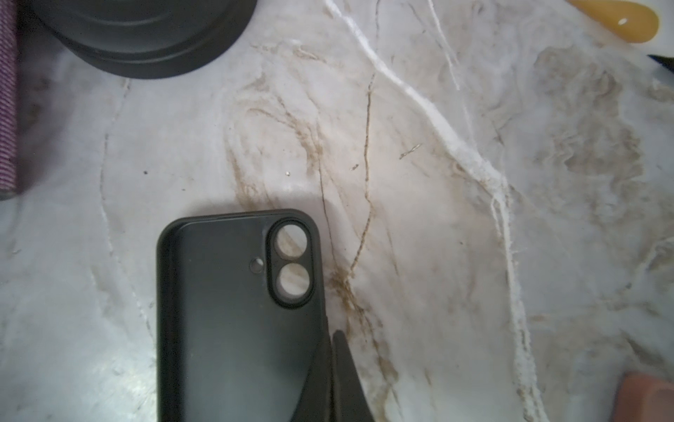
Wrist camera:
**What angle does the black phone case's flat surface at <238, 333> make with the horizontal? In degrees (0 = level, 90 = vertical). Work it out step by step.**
Normal (right, down, forward): x=0.04, y=-0.10, z=-0.99
Up: x=0.08, y=-0.11, z=-0.99
Result: 3°

